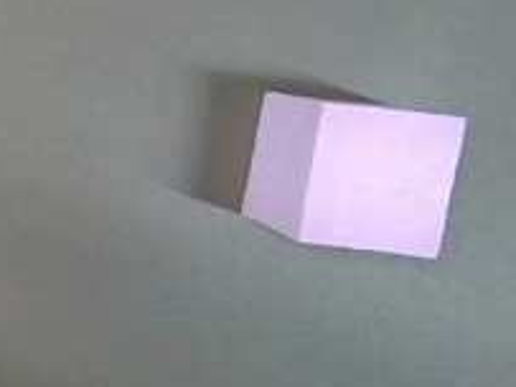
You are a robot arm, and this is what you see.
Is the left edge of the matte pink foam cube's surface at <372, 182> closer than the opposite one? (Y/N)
Y
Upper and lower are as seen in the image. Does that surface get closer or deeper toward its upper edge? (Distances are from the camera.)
Closer.
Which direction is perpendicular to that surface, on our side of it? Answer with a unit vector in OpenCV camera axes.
x=0.38, y=0.17, z=-0.91
